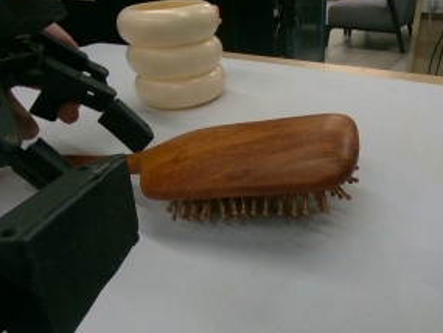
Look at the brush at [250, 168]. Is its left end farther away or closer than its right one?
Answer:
Farther away.
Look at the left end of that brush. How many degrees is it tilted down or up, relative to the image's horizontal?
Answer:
11° down.
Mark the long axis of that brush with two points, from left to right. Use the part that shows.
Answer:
[134, 190] and [361, 146]
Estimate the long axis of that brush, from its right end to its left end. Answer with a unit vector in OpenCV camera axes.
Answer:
x=-0.92, y=0.18, z=0.36
